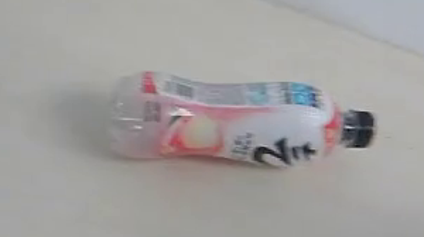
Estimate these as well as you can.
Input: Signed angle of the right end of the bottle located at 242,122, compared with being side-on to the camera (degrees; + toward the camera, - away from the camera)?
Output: -11
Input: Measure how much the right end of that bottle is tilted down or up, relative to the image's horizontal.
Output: 3 degrees down
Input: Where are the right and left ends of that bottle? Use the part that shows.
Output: 374,128 and 111,116
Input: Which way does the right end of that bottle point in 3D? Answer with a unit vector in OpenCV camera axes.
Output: x=0.99, y=0.05, z=0.15
